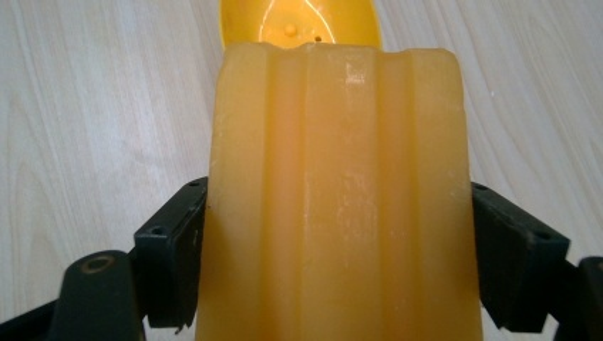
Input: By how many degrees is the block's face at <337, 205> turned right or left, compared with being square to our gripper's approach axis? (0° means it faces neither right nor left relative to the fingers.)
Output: 0°.
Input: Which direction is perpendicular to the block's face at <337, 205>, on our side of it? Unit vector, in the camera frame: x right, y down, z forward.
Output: x=0.01, y=-0.16, z=-0.99
